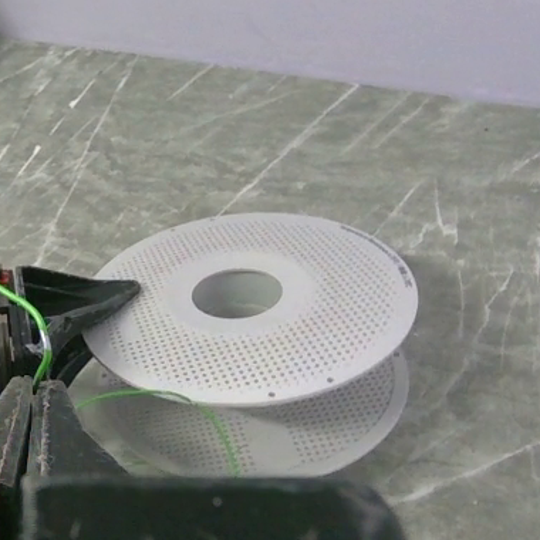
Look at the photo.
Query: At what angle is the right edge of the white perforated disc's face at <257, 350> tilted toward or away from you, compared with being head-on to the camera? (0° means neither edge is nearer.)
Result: toward me by 5°
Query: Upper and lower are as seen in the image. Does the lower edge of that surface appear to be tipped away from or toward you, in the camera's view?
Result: toward me
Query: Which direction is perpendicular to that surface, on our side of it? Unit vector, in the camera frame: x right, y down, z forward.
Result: x=-0.06, y=-0.78, z=-0.63
